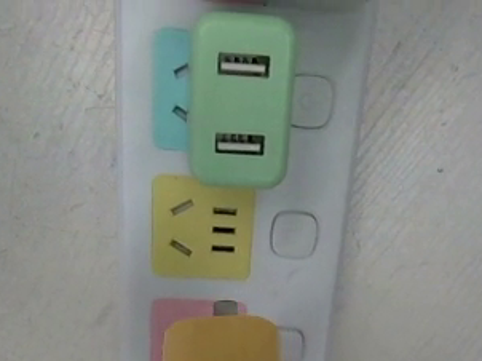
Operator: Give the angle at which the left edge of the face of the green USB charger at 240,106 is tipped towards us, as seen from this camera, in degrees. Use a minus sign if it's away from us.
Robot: 3
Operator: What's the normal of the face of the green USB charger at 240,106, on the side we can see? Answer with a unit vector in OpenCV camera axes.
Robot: [0.06, 0.18, -0.98]
